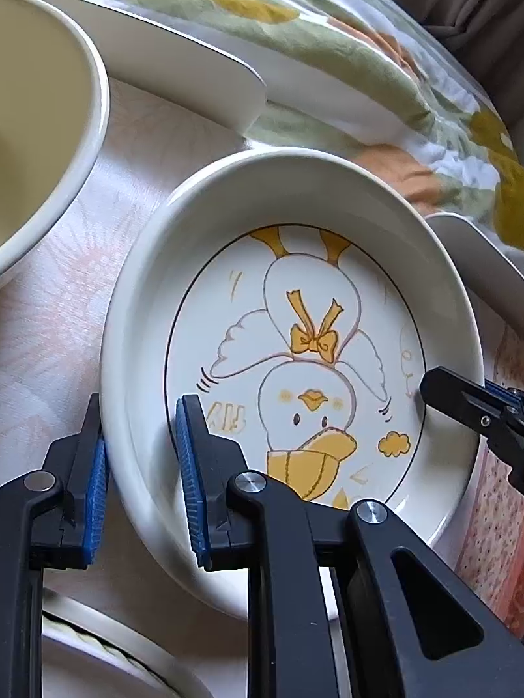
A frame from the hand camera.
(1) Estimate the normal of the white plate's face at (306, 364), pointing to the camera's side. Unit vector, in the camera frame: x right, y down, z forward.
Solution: x=0.48, y=-0.14, z=-0.87
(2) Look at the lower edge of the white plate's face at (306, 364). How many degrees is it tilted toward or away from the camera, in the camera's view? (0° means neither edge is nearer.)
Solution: Toward by 7 degrees.
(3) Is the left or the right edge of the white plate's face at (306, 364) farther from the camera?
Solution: Right.
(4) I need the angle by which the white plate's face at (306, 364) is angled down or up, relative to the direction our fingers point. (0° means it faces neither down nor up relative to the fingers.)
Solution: Up by 30 degrees.
